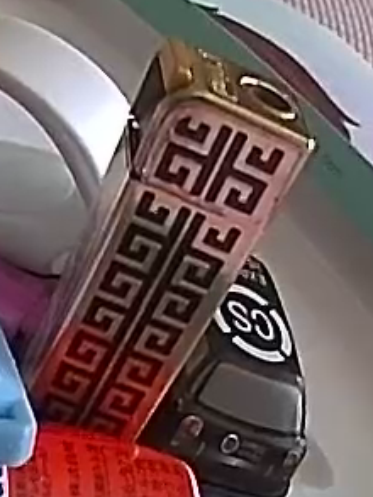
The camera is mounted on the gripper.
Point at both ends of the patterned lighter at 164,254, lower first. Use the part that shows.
64,437 and 254,70
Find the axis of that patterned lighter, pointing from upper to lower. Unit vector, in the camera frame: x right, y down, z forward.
[-0.43, 0.74, 0.51]
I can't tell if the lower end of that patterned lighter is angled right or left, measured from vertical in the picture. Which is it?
Left
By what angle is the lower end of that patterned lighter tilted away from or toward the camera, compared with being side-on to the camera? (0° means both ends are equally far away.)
33 degrees away from the camera
